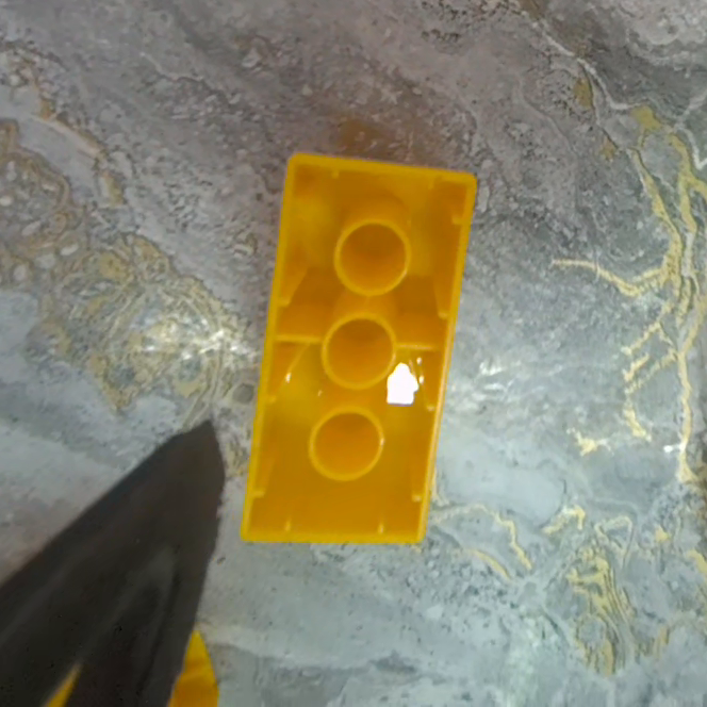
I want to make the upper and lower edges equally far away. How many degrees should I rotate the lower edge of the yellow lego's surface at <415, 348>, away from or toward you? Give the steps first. Normal (right, down, forward): x=-0.06, y=0.46, z=-0.89
Result: Turn it toward me by 27°
